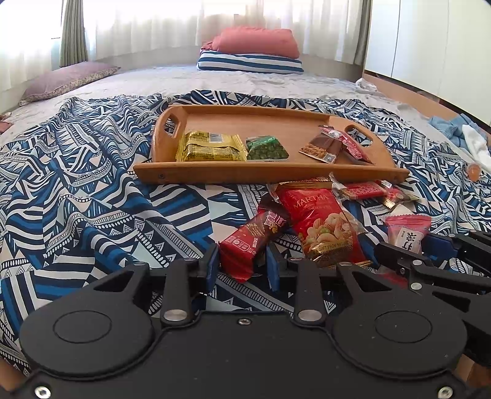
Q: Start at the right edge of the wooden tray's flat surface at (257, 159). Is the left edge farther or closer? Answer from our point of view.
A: Closer.
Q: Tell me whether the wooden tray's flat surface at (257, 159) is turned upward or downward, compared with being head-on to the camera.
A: Upward.
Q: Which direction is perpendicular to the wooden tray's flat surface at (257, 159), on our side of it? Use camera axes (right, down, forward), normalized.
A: (0.08, -0.83, -0.56)
